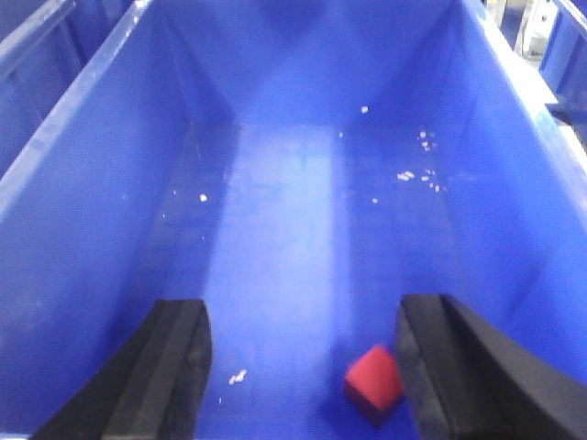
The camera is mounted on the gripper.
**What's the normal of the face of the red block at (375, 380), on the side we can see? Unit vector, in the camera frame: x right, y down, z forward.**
[-0.03, -0.77, -0.64]

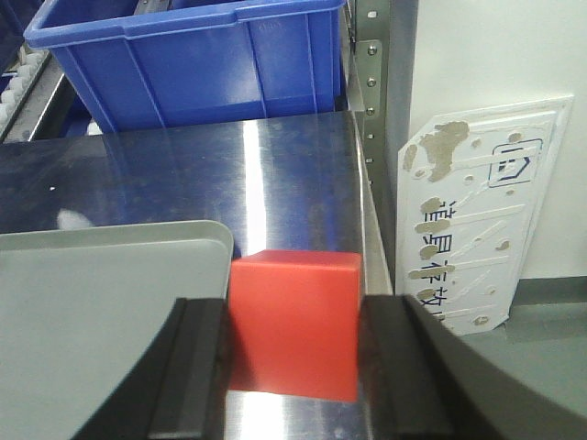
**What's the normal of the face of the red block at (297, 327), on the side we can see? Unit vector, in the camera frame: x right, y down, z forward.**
[-0.14, 0.11, -0.98]

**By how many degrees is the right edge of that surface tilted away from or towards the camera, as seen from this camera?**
Towards by 8°.

